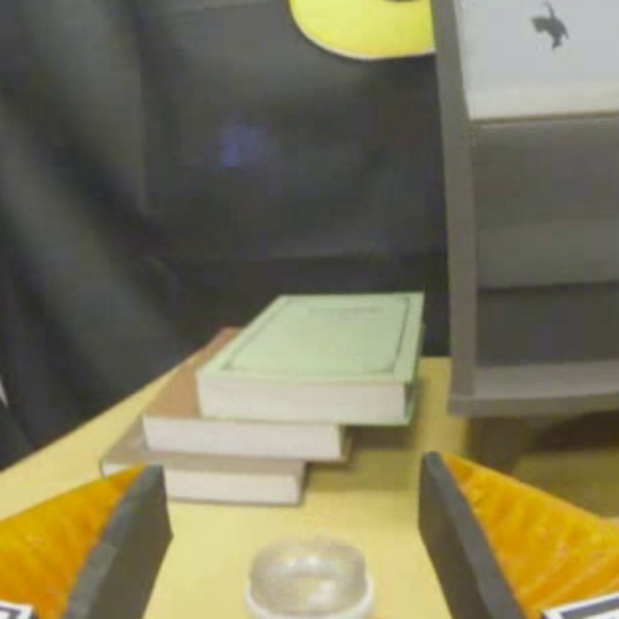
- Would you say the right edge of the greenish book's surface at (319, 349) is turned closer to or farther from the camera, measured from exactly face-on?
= Closer
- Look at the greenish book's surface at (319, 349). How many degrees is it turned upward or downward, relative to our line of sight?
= Up by 67°
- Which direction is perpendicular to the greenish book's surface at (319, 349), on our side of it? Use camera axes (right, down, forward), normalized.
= [-0.10, -0.94, -0.33]
